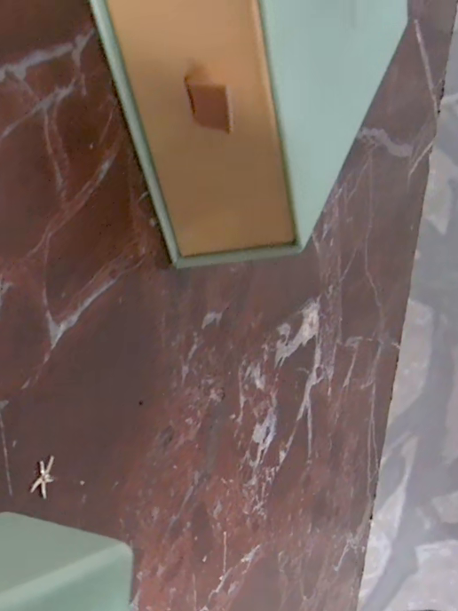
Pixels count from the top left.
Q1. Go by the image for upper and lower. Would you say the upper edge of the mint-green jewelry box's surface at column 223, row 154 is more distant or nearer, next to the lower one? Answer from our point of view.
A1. Nearer.

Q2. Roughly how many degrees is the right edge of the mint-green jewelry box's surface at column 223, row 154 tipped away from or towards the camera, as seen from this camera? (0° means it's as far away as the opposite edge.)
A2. 21° towards the camera.

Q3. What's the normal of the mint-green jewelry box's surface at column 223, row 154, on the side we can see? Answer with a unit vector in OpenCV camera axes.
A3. x=-0.30, y=0.69, z=-0.66

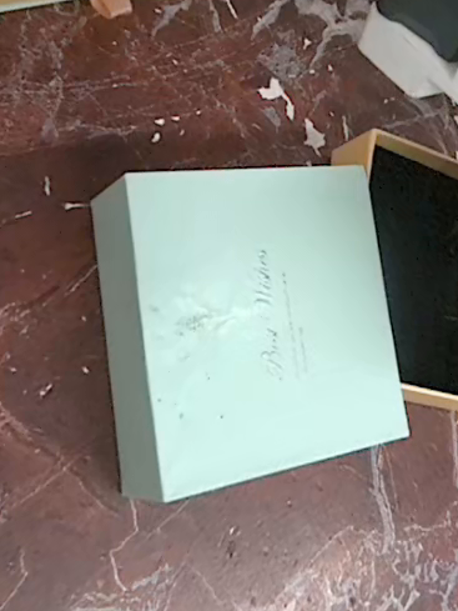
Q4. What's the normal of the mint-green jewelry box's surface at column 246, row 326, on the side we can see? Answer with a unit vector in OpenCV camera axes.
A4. x=0.43, y=-0.13, z=-0.89

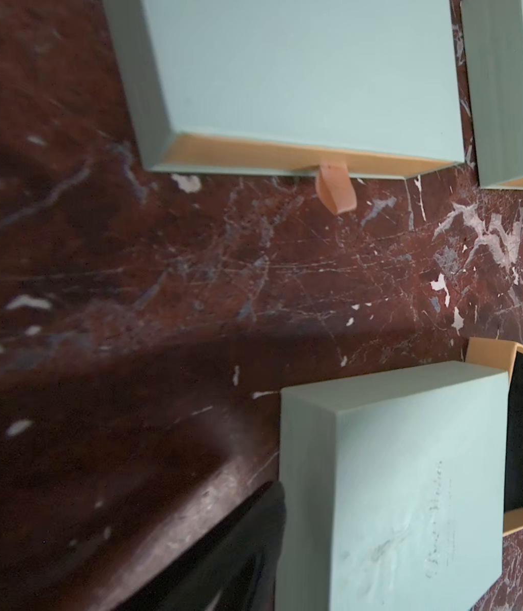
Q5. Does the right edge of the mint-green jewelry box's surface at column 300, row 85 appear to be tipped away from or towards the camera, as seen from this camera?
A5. Away from the camera.

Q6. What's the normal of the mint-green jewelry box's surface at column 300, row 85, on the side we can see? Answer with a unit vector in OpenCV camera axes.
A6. x=0.35, y=0.05, z=-0.94

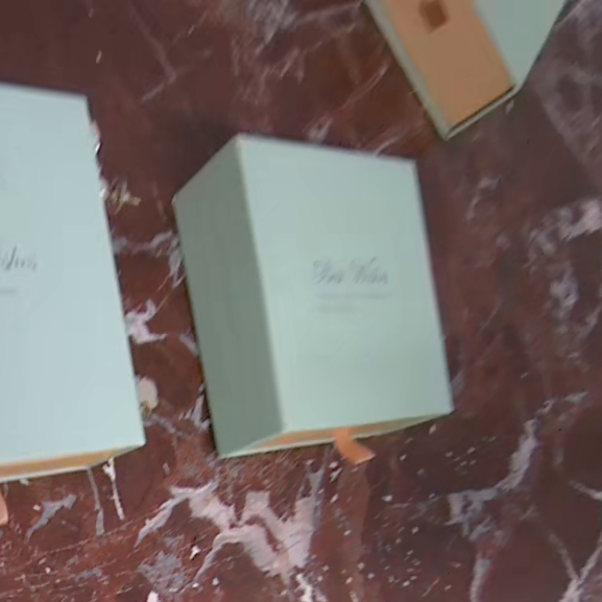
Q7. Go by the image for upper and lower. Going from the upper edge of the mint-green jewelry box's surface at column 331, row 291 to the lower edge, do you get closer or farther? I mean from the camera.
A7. Closer.

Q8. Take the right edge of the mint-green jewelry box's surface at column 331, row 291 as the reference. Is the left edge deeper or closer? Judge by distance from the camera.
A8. Closer.

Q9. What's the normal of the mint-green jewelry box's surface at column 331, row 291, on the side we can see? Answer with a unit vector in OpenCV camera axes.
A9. x=0.69, y=-0.34, z=-0.64

